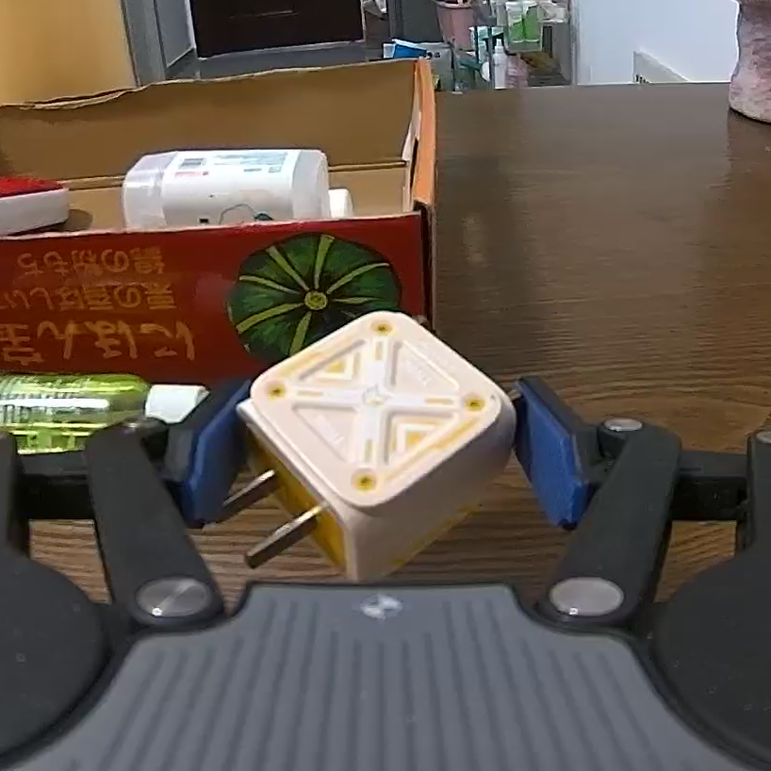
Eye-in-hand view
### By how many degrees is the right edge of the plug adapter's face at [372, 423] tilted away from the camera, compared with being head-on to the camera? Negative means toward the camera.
0

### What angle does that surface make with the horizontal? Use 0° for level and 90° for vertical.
12°.

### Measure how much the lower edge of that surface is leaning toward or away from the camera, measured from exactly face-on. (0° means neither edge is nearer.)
38° toward.

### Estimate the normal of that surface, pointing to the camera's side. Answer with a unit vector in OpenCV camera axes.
x=0.01, y=-0.66, z=-0.75

